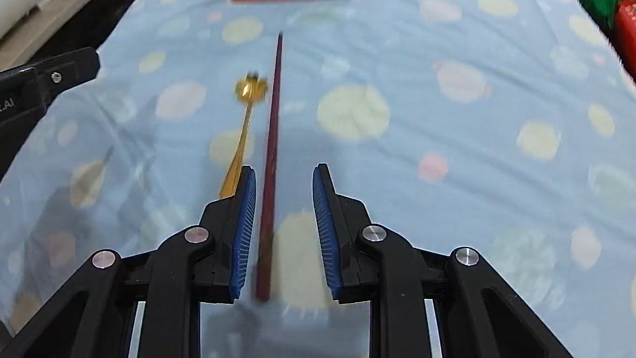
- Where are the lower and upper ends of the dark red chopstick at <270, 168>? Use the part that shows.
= <262, 302> and <280, 32>
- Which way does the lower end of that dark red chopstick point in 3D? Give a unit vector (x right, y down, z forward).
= x=0.04, y=0.87, z=-0.50
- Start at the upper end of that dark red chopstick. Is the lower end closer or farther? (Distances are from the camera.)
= closer
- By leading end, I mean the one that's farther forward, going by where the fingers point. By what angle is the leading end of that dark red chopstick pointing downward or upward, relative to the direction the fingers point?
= 31 degrees upward
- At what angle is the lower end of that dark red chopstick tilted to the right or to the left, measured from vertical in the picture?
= 4 degrees to the left
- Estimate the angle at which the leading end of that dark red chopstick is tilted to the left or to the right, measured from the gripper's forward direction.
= 2 degrees to the right
